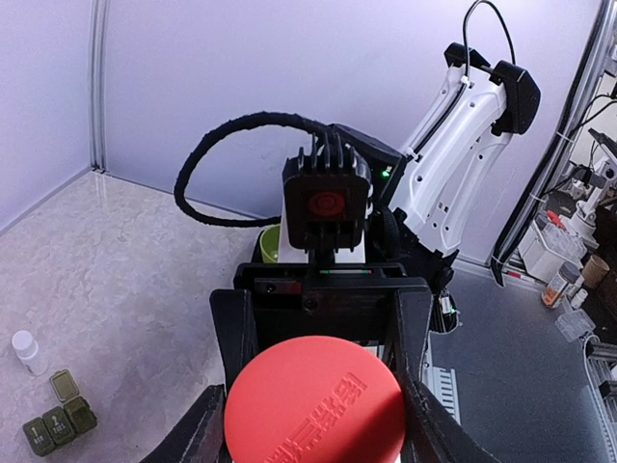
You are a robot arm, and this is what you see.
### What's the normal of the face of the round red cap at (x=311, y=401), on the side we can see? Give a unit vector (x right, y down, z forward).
(0.06, -0.48, -0.87)

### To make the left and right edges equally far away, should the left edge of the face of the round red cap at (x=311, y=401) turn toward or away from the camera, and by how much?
turn it away from the camera by 4°

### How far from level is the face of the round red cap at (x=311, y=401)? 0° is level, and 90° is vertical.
27°

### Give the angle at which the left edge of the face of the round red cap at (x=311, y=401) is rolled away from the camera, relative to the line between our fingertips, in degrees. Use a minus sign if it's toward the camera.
-4

